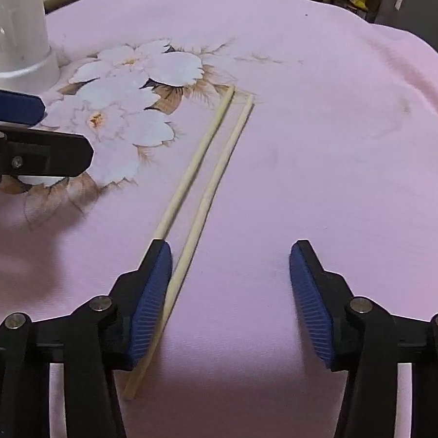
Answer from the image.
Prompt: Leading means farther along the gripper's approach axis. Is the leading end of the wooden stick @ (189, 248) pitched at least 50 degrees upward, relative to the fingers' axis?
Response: no

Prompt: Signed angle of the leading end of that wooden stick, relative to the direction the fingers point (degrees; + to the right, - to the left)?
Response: 18

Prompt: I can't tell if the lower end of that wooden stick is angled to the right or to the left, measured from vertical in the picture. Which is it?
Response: left

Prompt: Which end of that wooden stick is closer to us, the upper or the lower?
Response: lower

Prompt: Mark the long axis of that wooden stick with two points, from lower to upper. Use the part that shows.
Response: (131, 399) and (250, 94)

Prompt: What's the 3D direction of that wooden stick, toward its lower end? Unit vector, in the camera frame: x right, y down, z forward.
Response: [-0.28, 0.80, -0.53]

